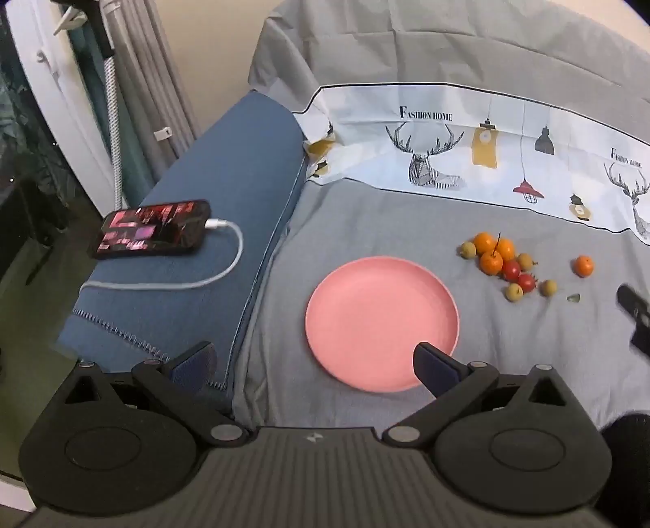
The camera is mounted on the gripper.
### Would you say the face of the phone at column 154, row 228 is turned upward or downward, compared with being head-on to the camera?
up

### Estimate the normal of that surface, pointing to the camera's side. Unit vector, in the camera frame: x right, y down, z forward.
(0.01, -0.59, -0.81)

